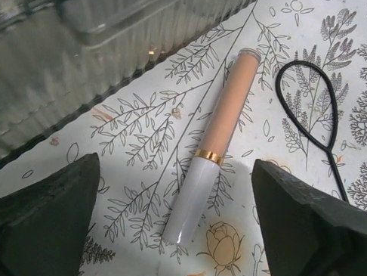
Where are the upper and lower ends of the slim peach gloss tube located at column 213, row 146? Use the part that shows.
column 252, row 49 and column 174, row 243
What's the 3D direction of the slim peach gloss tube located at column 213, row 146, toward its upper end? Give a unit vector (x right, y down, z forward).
[0.39, -0.87, 0.30]
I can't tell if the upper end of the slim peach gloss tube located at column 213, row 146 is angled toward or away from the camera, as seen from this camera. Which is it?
Away.
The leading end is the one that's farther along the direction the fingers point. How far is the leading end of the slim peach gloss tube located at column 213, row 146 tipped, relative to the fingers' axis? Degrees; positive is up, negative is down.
19
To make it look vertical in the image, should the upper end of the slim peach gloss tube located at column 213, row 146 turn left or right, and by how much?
Turn it 22° left.
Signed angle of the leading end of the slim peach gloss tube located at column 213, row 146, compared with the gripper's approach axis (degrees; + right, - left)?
24
